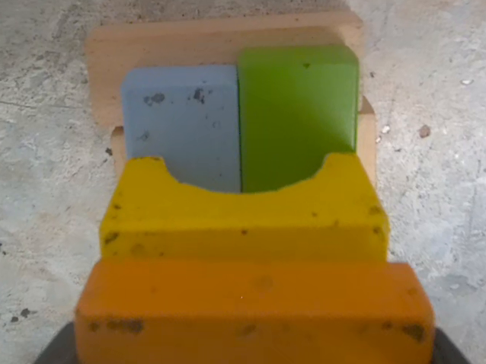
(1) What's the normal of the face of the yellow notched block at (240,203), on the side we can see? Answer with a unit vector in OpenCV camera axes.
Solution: [-0.01, -0.87, -0.50]
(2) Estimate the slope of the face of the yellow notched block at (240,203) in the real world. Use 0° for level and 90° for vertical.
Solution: 89°
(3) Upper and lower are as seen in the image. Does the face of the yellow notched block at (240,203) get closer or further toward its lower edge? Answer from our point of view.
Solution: closer
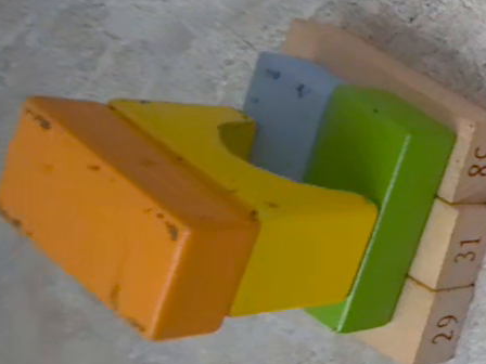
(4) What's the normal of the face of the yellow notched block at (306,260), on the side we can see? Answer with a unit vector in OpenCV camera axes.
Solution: [0.51, 0.43, -0.74]
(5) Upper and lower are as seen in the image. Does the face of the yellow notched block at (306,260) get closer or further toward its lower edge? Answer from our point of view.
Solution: further
